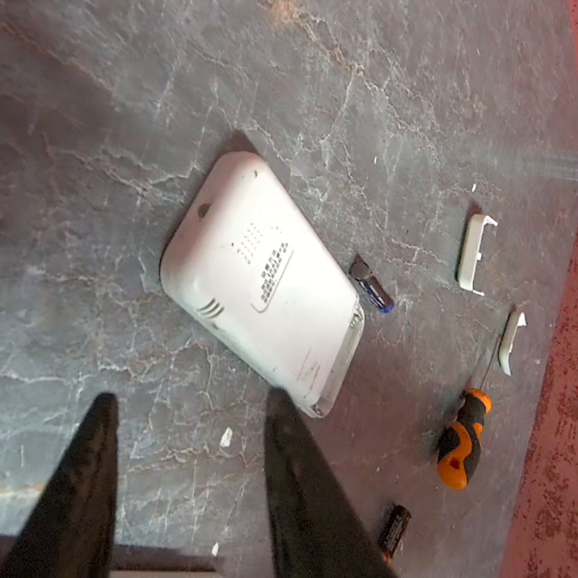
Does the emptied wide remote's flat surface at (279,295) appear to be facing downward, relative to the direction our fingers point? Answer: no
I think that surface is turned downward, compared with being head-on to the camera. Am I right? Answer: yes
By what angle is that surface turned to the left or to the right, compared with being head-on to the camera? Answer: right by 55 degrees
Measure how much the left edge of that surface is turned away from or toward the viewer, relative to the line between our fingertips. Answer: toward by 42 degrees
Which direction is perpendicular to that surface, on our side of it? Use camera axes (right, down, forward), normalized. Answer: [0.79, 0.28, -0.54]
